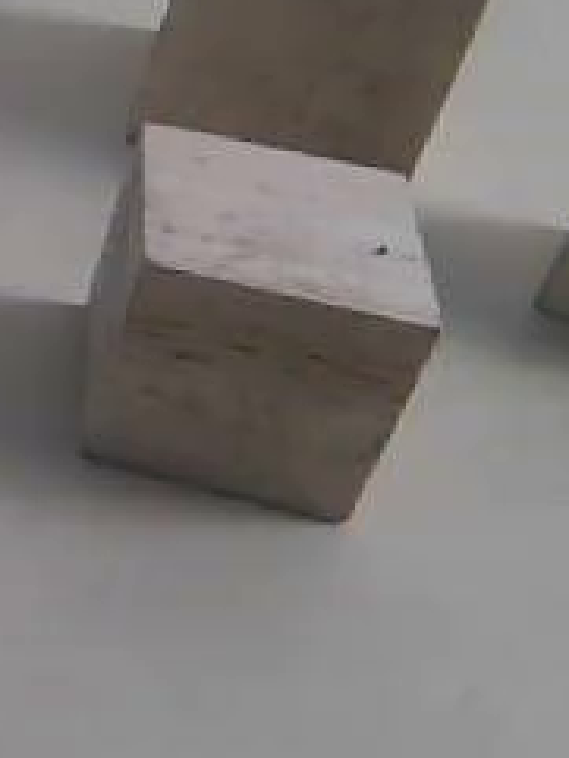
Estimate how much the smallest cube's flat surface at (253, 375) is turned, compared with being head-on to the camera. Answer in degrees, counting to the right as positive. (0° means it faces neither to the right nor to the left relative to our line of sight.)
-1
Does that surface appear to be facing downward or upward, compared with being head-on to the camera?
down
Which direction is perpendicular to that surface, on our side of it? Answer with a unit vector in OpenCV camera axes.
(0.01, 0.63, -0.78)
